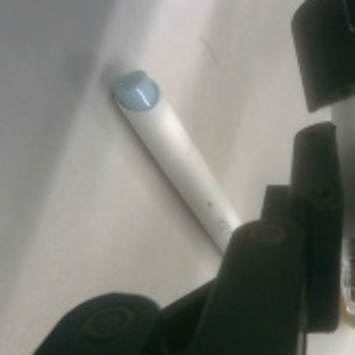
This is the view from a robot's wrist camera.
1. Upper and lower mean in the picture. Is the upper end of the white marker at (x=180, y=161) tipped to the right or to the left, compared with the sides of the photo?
left
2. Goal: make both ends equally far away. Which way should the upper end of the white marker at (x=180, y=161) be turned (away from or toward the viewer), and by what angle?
turn it away from the viewer by 38°
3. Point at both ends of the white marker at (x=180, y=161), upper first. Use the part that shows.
(x=122, y=76) and (x=237, y=242)
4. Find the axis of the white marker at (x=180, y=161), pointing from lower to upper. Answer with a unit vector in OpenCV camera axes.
(-0.45, -0.65, -0.61)
